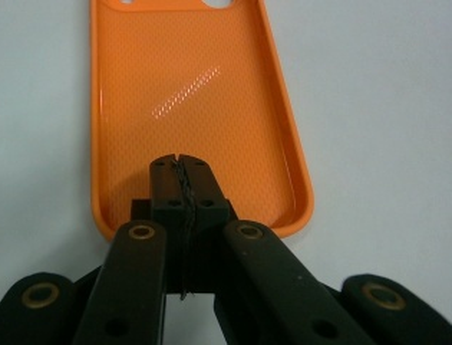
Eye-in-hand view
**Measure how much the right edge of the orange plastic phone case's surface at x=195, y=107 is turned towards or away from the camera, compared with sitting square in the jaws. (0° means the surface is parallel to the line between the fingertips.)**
2° away from the camera

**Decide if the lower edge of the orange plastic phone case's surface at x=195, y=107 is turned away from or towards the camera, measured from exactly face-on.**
towards the camera

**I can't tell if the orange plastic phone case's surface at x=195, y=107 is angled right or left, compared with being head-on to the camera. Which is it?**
right

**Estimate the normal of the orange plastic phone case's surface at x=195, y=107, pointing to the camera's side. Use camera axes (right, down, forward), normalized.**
(0.26, -0.35, -0.90)

